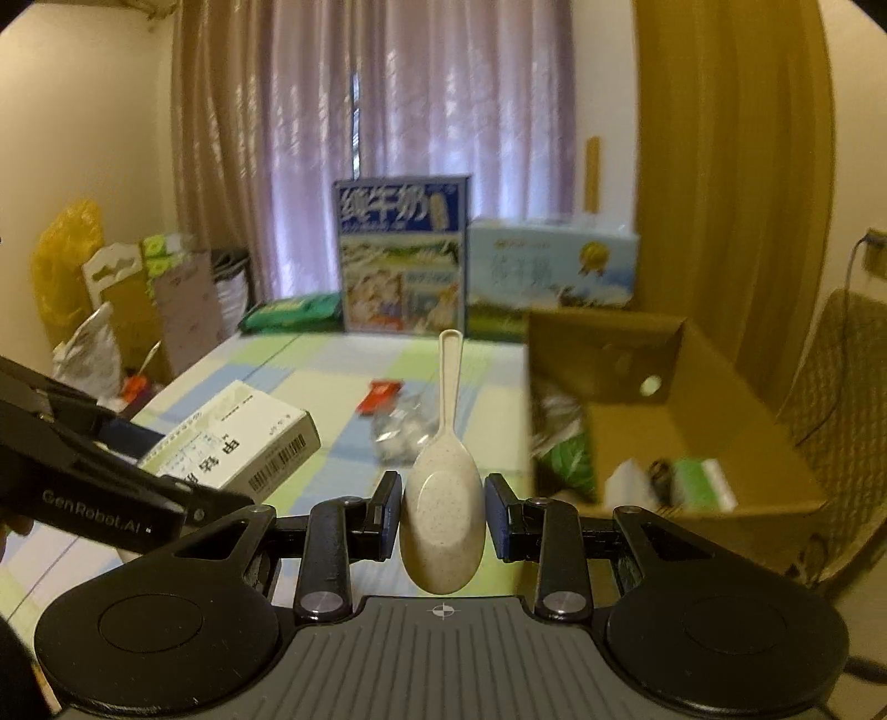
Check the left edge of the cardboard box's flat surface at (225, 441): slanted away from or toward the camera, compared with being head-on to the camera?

Away

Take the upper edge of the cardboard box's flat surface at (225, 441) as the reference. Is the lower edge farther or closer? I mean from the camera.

Closer

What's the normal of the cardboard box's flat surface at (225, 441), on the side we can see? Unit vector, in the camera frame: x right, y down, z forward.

x=-0.13, y=-0.81, z=-0.57

